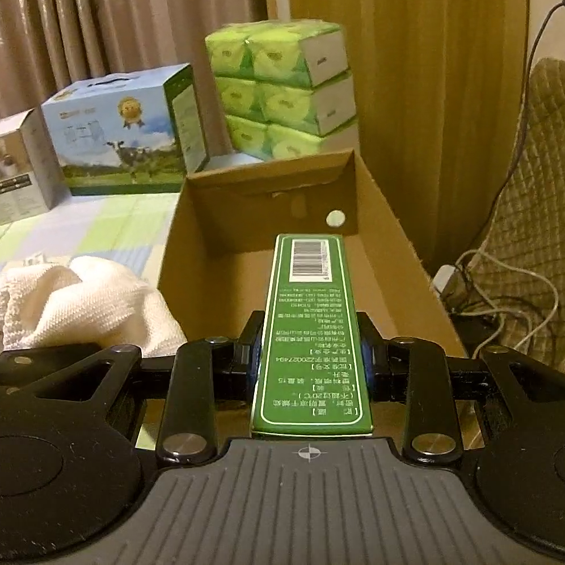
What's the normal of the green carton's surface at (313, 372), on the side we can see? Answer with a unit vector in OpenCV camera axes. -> [-0.06, -0.83, -0.55]
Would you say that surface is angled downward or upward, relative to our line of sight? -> upward
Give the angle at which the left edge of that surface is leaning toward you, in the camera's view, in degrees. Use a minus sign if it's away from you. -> -1
